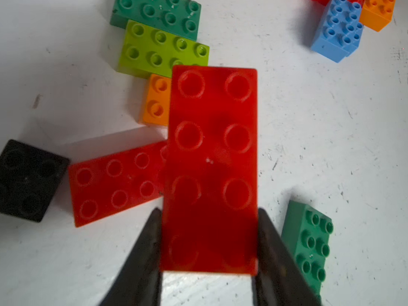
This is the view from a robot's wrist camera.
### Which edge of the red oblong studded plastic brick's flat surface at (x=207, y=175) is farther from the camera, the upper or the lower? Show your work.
Normal (right, down, forward): (0.02, 0.09, -1.00)
Result: lower

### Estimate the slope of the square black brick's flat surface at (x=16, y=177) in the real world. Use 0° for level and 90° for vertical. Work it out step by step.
Normal (right, down, forward): (0.45, -0.01, -0.89)
Up: (0.42, 0.01, -0.91)
Result: 2 degrees

